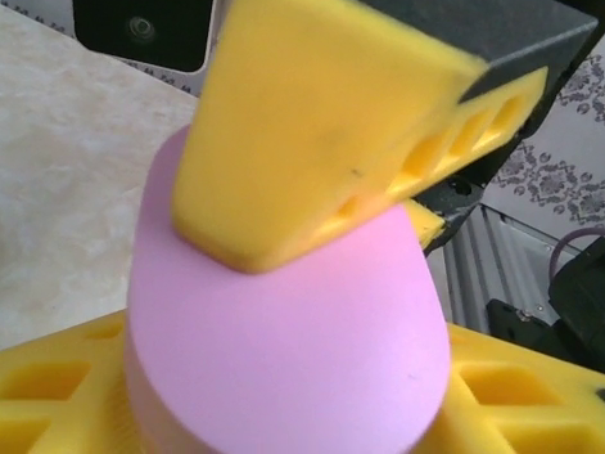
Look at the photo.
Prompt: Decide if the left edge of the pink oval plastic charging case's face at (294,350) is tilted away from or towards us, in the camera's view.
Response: towards us

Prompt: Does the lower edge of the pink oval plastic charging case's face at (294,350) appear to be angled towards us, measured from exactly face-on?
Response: yes

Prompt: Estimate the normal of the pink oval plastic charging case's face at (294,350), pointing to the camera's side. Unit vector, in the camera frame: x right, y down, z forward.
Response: (0.19, -0.62, -0.76)

